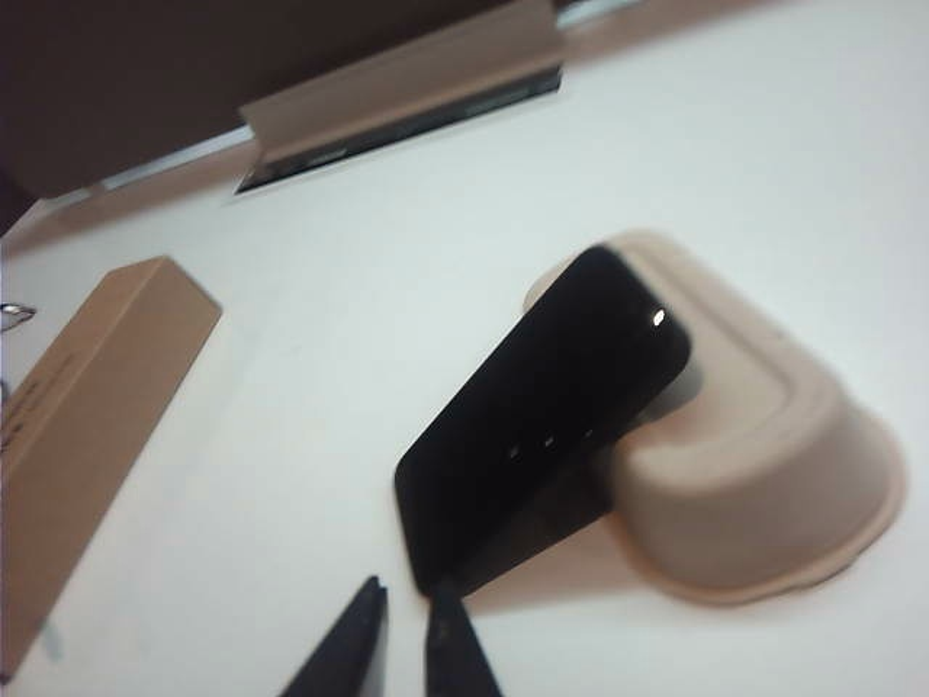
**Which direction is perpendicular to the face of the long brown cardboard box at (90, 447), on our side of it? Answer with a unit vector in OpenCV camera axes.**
[0.89, -0.15, -0.43]

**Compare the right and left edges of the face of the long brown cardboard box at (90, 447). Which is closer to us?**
left

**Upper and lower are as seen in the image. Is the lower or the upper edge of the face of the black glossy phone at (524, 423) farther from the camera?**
upper

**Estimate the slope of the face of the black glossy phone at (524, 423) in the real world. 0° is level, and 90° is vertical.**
27 degrees

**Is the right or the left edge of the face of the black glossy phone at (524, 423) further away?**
left

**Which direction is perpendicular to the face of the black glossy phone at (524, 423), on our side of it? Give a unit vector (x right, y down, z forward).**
[-0.76, -0.38, -0.52]

